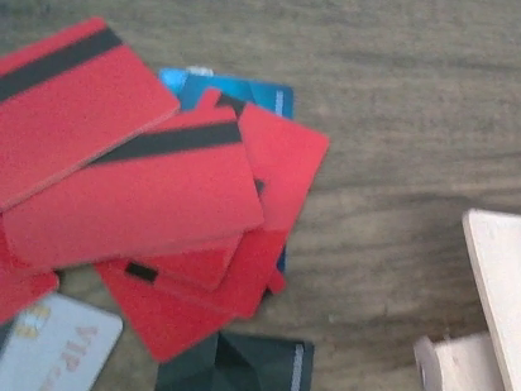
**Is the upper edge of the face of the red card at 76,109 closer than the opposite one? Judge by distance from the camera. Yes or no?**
no

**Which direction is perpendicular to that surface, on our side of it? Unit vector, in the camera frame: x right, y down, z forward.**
(-0.04, -0.47, -0.88)

